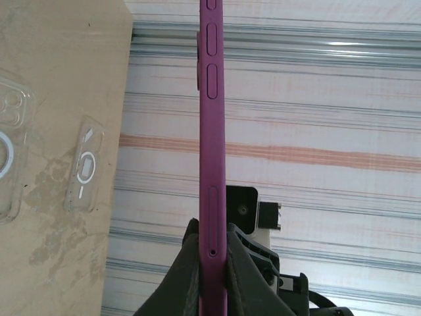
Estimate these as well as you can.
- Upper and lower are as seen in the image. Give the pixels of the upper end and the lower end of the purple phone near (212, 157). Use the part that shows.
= (210, 0) and (214, 315)
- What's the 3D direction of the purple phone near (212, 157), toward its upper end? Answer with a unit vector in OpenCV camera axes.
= (-0.01, -0.99, 0.14)
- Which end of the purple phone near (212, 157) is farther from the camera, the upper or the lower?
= upper
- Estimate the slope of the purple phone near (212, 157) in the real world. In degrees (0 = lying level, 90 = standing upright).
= 7°
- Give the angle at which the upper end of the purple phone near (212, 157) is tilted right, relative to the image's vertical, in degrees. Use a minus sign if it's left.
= -1
